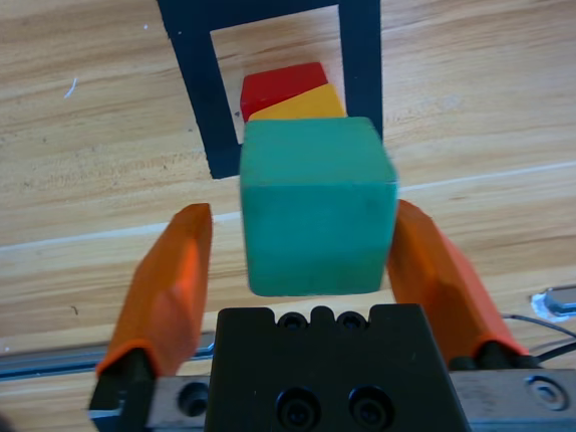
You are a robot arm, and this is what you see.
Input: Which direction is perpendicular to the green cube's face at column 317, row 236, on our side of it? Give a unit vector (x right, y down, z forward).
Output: (-0.01, 0.57, -0.82)
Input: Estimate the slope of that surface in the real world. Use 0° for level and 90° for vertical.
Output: 4 degrees
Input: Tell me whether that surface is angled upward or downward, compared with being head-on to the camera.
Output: down
